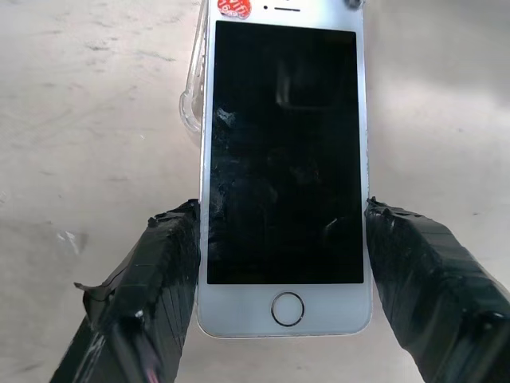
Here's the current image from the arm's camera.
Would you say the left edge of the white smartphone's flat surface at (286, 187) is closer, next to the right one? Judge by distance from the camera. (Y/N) Y
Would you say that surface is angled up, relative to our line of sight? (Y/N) Y
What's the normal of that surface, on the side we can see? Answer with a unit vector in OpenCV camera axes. [0.08, -0.14, -0.99]
